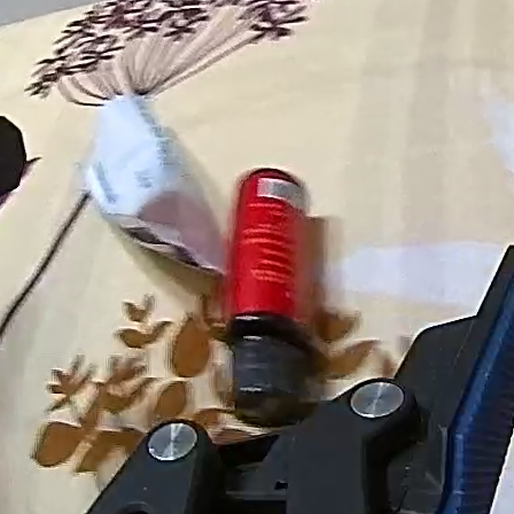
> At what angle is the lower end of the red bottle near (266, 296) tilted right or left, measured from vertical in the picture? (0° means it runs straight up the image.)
Right by 1 degree
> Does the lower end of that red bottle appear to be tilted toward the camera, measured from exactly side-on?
Yes
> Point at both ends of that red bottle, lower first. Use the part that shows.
(273, 424) and (269, 168)
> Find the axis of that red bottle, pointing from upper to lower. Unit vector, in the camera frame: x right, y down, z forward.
[-0.04, 0.81, -0.58]
